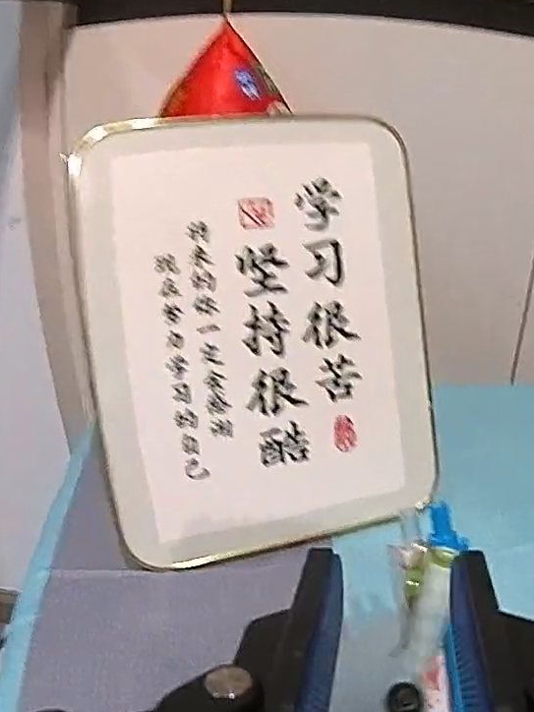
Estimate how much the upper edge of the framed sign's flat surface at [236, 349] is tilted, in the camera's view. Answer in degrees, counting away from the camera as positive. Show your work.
Normal (right, down, forward): [0.22, 0.02, -0.98]
Result: -1
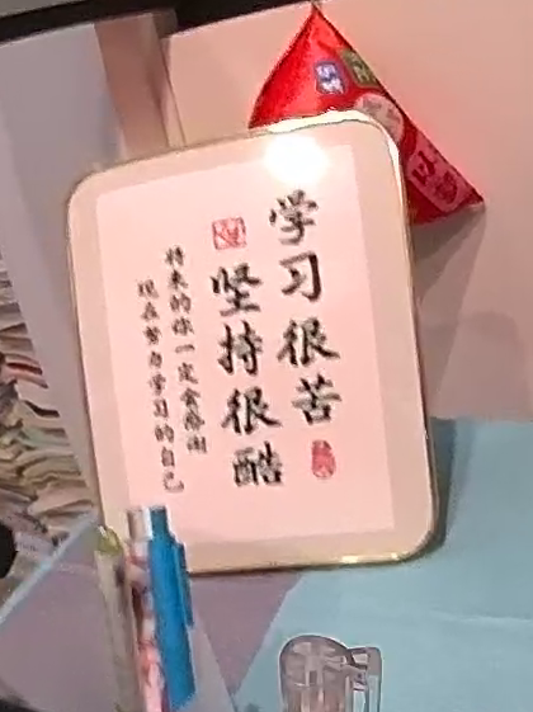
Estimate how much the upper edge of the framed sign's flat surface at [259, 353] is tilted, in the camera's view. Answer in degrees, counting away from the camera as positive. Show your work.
Normal (right, down, forward): [-0.27, -0.02, -0.96]
Result: 1
